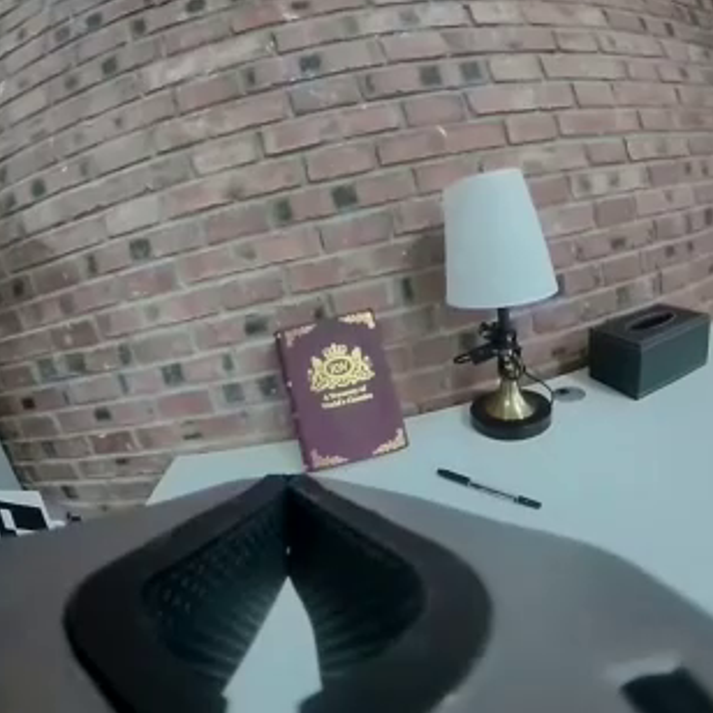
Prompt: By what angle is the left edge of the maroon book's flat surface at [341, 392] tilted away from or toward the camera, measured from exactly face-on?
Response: toward the camera by 5°

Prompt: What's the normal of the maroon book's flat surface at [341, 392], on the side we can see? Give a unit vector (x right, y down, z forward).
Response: x=0.13, y=-0.14, z=-0.98

